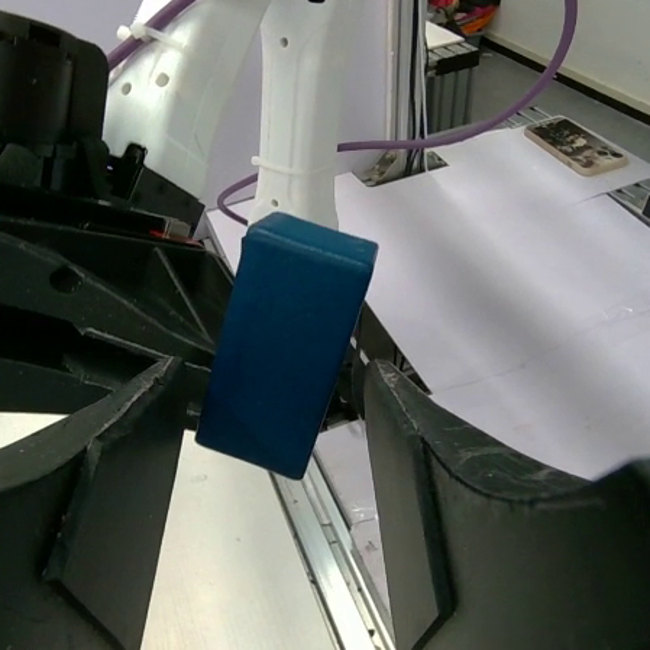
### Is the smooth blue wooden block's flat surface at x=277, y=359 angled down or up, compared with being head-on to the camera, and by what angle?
down by 22°

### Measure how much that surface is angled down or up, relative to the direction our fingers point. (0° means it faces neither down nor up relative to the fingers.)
up by 34°

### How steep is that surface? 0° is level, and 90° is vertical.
63°

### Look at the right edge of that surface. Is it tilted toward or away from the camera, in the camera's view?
toward

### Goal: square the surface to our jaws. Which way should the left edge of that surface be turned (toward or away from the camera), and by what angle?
turn it toward the camera by 11°

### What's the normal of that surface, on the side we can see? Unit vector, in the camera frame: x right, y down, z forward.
(-0.15, 0.31, -0.94)

